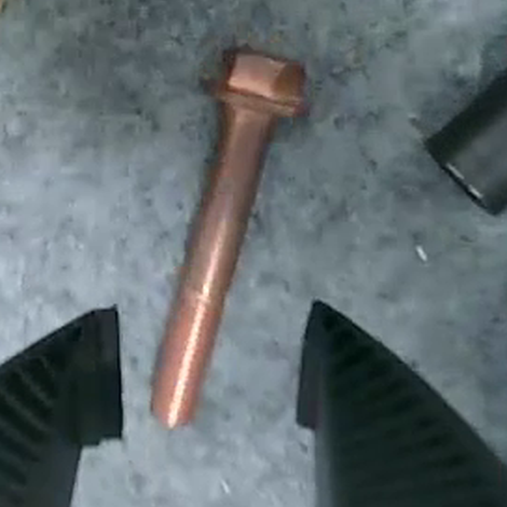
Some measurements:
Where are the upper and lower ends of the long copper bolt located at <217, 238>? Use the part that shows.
<268, 54> and <166, 426>
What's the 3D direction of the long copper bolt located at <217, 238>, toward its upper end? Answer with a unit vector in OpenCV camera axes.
[0.27, -0.92, -0.30]
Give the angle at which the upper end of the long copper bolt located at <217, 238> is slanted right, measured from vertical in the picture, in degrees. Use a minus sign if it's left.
15
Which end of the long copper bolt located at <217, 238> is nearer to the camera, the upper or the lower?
The upper end.
